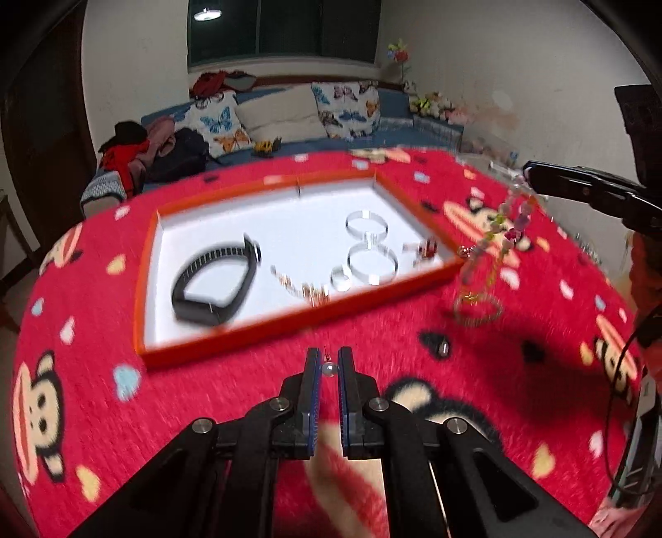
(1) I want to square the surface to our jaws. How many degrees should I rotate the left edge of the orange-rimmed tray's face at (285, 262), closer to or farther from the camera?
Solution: Turn it 4 deg farther from the camera.
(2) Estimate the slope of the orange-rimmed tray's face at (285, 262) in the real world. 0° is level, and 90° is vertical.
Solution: 1 deg.
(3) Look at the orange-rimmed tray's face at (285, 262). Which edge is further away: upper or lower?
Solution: The upper edge.
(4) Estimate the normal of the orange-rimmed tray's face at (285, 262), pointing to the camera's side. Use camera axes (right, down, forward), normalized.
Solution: (0.08, -0.70, -0.71)
